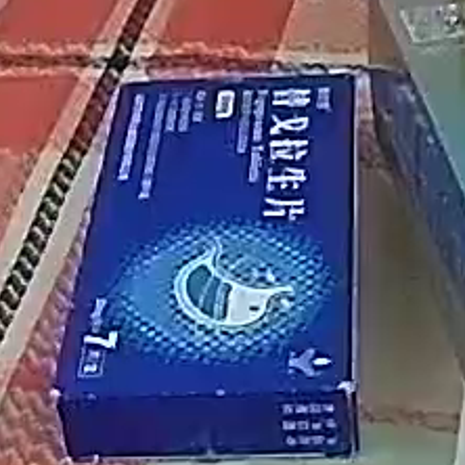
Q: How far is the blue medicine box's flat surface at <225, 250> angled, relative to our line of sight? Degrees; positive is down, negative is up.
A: -52
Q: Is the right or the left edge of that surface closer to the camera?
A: right
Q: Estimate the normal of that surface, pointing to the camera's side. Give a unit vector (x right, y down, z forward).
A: (-0.15, -0.79, -0.60)
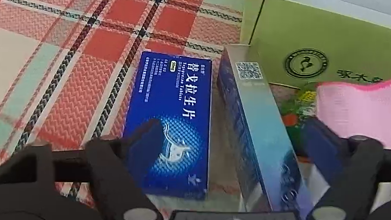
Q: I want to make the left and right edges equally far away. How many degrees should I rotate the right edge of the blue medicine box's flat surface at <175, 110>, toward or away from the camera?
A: turn it toward the camera by 3°
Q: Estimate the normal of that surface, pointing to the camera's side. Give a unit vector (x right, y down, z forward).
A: (0.08, -0.60, -0.80)
